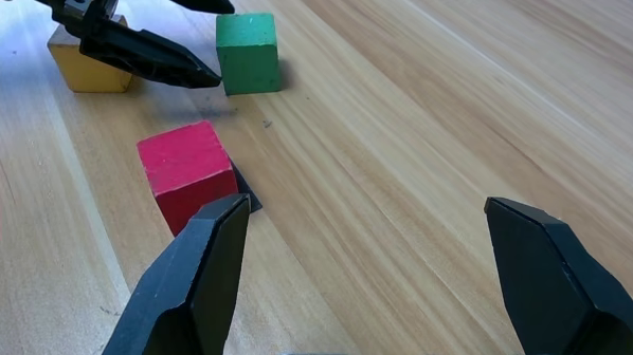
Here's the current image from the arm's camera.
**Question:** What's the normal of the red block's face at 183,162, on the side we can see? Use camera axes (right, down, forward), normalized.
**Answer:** x=-0.01, y=-0.62, z=-0.78

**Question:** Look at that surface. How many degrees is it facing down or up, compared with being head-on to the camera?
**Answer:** Up by 42°

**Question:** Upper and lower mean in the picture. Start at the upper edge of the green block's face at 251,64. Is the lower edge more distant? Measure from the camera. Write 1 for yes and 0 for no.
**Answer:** 1

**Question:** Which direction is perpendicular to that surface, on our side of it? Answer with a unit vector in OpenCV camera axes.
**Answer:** x=0.11, y=0.74, z=-0.66

